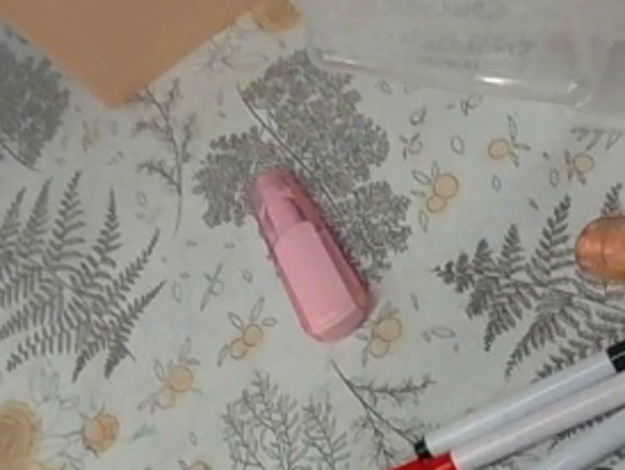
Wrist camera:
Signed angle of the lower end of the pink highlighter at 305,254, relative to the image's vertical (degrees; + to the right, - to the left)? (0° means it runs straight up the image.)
26
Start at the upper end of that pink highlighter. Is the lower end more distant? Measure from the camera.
no
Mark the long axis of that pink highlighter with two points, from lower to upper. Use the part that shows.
345,335 and 265,172
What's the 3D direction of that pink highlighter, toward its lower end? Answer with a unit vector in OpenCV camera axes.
x=0.35, y=0.67, z=-0.65
